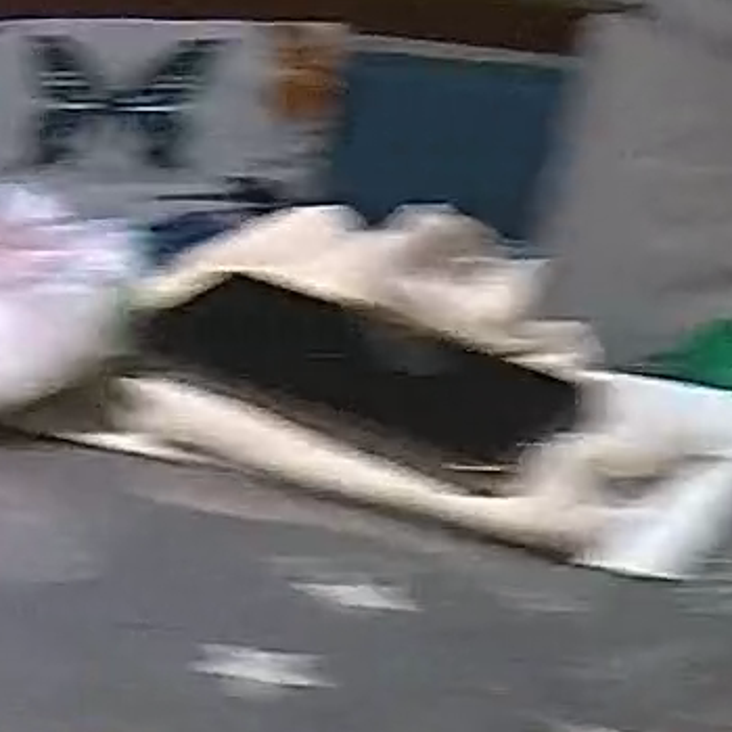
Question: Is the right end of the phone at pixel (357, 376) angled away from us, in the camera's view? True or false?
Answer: False.

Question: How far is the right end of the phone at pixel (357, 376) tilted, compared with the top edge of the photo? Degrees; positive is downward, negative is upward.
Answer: 20

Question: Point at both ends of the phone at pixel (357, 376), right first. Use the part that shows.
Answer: (565, 454) and (147, 305)

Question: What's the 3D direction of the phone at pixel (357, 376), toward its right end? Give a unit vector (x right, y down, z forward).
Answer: x=0.82, y=0.30, z=-0.49

